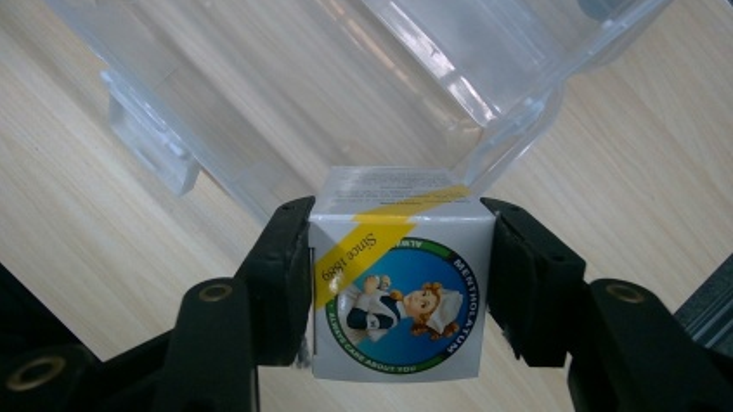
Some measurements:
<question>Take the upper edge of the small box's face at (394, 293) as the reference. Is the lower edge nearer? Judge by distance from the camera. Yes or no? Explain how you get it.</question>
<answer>Normal (right, down, forward): (-0.01, 0.18, -0.98)
Result: No.</answer>
